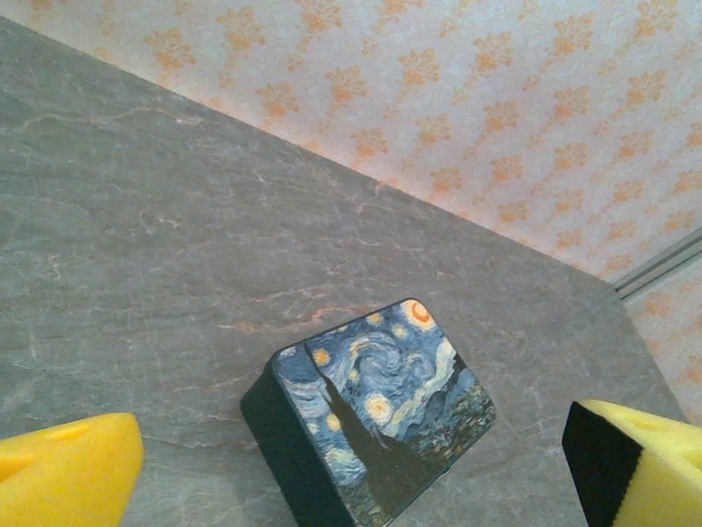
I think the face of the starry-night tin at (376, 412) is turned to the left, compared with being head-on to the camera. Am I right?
Nope
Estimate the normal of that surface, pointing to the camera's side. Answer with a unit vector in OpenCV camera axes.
(0.49, -0.58, -0.65)
